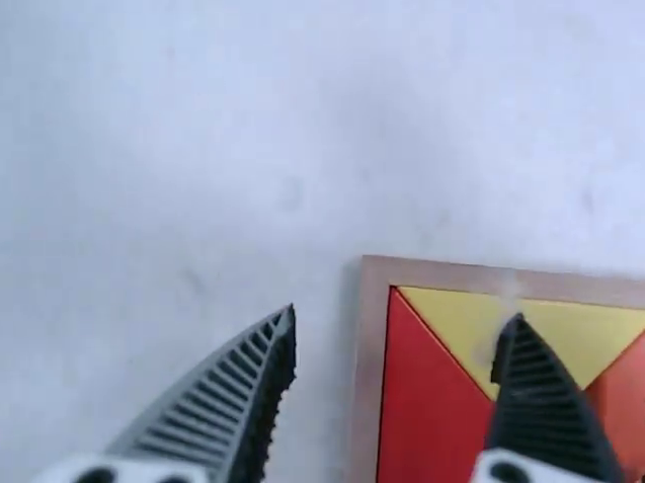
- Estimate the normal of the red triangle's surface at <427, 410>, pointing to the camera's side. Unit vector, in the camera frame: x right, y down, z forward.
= x=0.03, y=-0.09, z=-1.00
